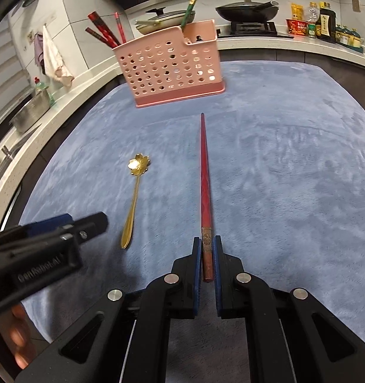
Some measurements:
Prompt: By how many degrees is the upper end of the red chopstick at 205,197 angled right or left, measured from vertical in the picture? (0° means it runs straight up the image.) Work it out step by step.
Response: Ends: upper 202,113; lower 209,282
Result: 2° left

